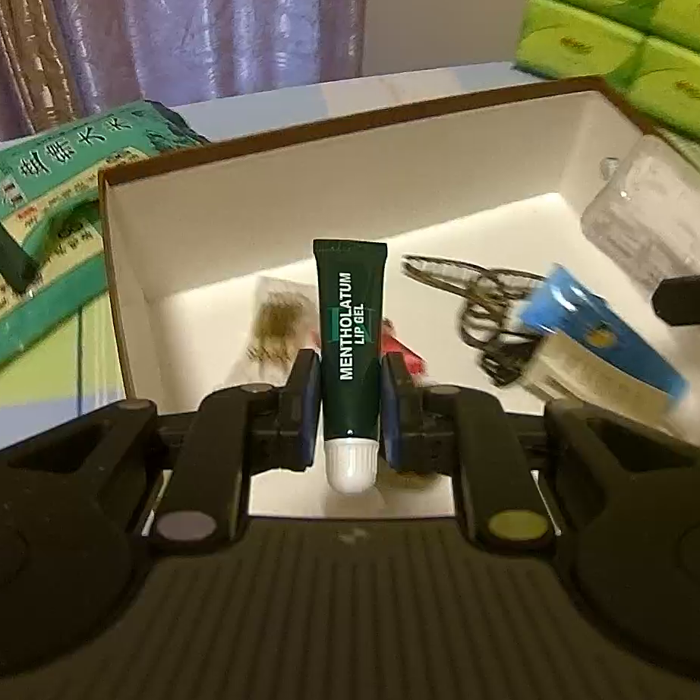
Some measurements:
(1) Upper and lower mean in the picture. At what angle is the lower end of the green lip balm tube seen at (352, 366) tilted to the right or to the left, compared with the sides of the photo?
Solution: 1 degree right.
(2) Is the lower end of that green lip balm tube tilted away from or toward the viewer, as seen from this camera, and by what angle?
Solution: 7 degrees away.
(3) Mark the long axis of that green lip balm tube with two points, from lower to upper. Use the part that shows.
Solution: (355, 493) and (349, 238)
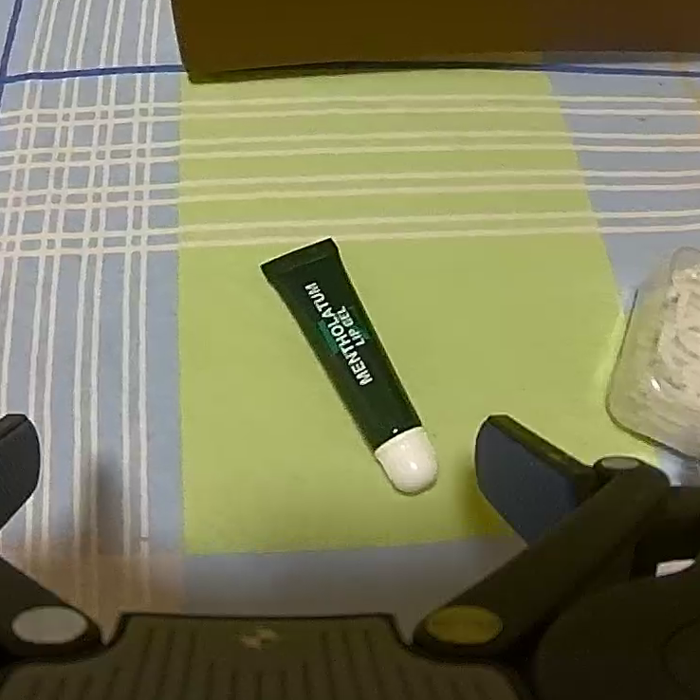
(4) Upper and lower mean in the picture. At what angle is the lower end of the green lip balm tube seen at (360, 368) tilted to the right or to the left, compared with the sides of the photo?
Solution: 27 degrees right.
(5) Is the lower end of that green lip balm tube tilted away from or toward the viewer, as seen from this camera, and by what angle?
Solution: 20 degrees toward.
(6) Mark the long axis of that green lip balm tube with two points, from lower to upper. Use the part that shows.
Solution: (423, 490) and (297, 245)
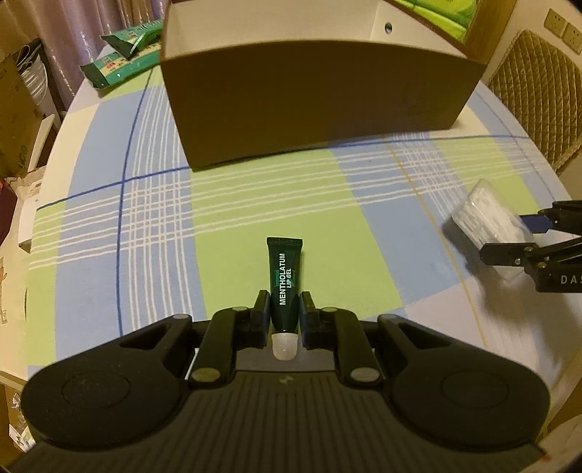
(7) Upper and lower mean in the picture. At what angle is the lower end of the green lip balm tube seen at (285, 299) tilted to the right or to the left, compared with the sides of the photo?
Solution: 1 degree right.
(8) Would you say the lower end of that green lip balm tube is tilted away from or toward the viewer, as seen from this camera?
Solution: Toward.
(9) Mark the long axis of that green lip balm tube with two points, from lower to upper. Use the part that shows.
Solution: (286, 360) and (285, 237)
